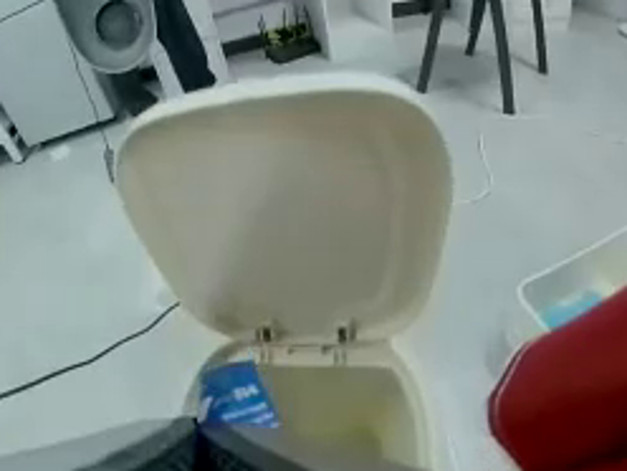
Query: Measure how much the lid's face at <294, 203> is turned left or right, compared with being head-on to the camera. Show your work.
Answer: Normal (right, down, forward): (-0.01, 0.78, -0.63)
Result: Left by 3°.
